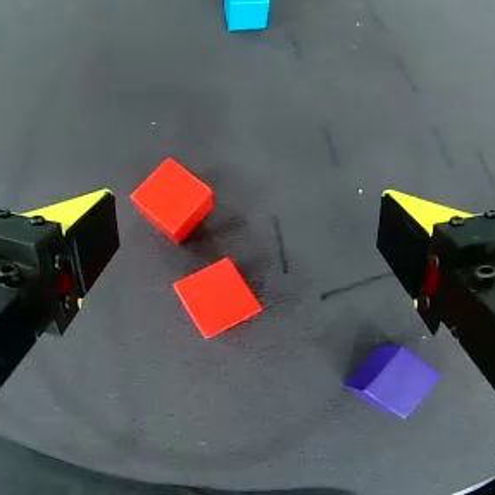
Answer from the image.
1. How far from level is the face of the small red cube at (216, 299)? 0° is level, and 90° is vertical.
1°
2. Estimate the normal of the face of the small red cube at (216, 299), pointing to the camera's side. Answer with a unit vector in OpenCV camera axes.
[0.07, -0.20, -0.98]
